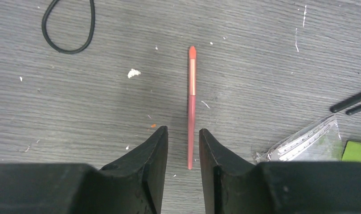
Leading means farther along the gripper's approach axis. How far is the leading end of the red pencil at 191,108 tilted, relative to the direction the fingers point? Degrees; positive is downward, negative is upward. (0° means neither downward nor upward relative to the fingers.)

-50

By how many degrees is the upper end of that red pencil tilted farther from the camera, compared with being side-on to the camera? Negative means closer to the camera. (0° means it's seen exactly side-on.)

-11

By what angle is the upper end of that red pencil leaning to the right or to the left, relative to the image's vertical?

to the right by 1 degree

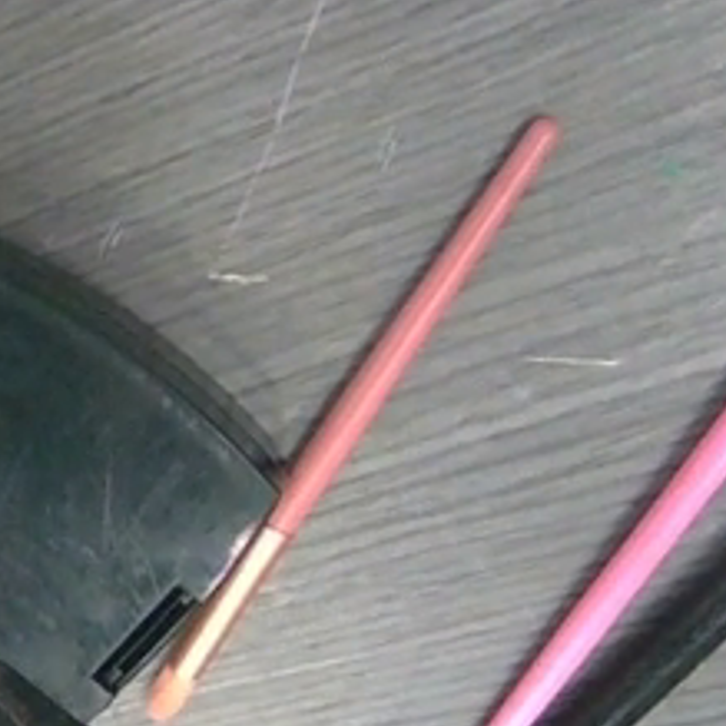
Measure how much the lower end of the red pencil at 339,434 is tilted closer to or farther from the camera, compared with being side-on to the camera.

farther from the camera by 14 degrees

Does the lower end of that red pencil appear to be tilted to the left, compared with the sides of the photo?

yes

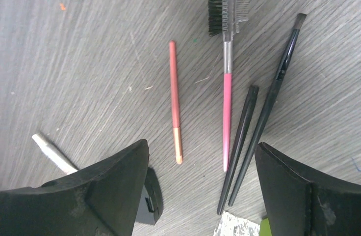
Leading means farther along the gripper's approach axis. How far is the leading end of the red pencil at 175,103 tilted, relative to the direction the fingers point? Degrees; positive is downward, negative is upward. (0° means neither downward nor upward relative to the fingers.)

-66

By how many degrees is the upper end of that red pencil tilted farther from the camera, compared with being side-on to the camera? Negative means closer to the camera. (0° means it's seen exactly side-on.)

-24

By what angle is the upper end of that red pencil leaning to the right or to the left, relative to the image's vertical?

to the left by 3 degrees

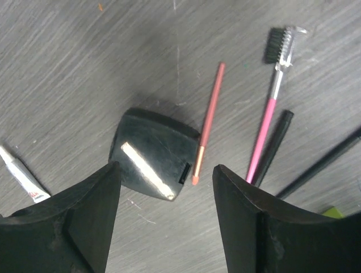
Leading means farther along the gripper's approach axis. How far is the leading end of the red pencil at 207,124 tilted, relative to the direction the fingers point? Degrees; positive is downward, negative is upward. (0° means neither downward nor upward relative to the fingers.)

-62

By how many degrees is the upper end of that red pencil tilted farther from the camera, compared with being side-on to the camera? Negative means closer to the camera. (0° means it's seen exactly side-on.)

-18

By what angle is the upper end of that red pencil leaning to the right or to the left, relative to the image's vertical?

to the right by 14 degrees

